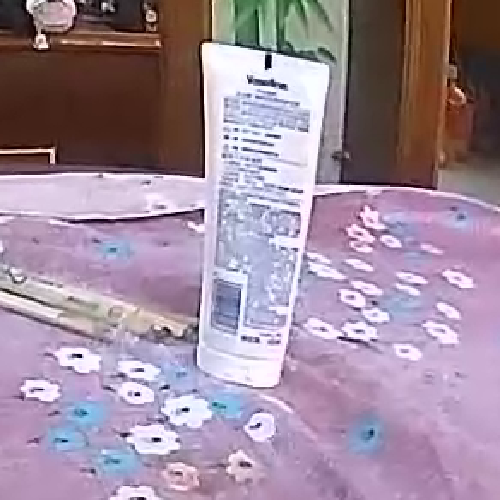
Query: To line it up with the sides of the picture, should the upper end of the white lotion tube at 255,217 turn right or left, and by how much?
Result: Turn it left by 5°
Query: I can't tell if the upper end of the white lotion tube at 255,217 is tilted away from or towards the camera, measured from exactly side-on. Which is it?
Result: Towards the camera
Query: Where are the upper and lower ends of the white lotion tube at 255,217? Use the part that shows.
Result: 264,48 and 235,385
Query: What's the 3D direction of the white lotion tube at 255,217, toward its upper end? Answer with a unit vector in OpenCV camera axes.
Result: x=0.15, y=-0.97, z=-0.20
